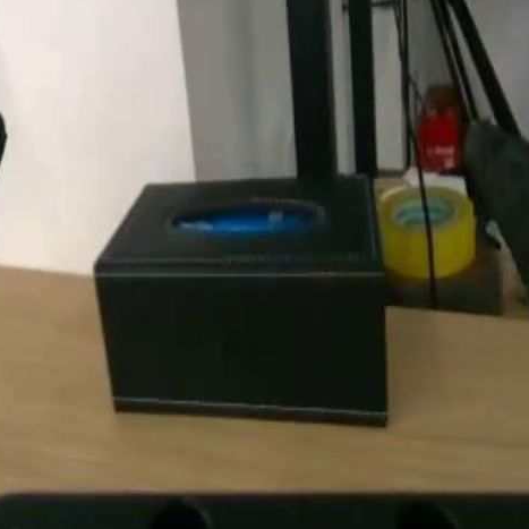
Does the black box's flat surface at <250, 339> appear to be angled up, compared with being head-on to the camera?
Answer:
nope
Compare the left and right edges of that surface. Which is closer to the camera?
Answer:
the right edge
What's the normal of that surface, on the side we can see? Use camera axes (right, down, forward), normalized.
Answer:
[-0.12, 0.47, -0.88]
